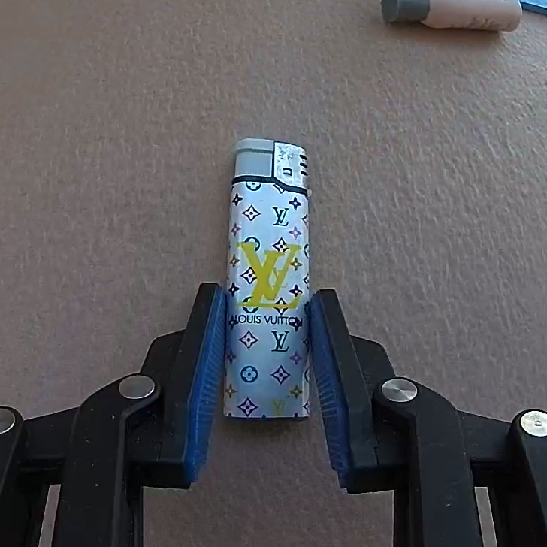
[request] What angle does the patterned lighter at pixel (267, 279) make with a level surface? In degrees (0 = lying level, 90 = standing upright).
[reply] 3°.
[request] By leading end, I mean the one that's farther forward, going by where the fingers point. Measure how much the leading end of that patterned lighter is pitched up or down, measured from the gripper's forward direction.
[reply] Up by 45°.
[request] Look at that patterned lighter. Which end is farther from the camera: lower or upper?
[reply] Upper.
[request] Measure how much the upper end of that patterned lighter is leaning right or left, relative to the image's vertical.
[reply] Right by 1°.
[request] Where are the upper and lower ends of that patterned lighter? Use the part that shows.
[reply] (271, 138) and (264, 418)
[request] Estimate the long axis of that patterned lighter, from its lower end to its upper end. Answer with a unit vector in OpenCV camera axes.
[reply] x=0.02, y=-0.95, z=0.30
